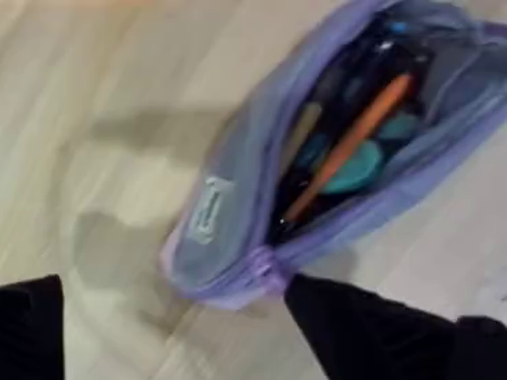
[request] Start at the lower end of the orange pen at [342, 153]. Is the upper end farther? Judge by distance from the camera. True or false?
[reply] True
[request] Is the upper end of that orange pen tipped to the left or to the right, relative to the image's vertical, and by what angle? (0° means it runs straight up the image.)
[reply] To the right by 40°
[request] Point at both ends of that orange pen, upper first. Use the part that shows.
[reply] [408, 73] and [285, 222]
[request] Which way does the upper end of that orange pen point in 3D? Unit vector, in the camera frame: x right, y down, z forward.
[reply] (0.59, -0.78, 0.18)
